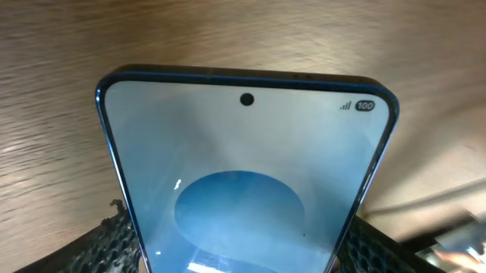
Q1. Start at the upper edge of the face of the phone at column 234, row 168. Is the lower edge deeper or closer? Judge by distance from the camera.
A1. Deeper.

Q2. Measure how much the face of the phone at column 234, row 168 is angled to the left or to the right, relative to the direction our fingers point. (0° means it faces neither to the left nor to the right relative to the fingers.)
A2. Left by 2 deg.

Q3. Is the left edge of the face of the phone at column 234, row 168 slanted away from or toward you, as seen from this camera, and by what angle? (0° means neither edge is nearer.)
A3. Away by 5 deg.

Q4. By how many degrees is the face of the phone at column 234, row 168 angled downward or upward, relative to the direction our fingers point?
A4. Down by 3 deg.

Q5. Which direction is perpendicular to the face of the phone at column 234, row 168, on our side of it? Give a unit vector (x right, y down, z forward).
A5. [-0.04, 0.49, -0.87]

